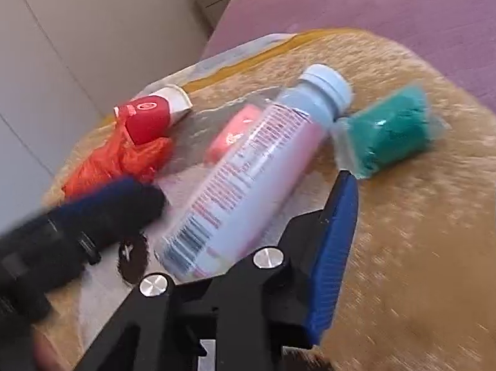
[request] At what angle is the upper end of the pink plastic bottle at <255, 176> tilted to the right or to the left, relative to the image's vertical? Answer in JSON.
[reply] {"direction": "right", "degrees": 39}
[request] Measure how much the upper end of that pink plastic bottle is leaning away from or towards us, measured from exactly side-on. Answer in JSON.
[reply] {"direction": "away", "degrees": 13}
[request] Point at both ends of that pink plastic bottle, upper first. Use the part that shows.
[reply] <341, 76> and <176, 279>
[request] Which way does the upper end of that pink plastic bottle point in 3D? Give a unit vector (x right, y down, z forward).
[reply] [0.63, -0.76, 0.17]
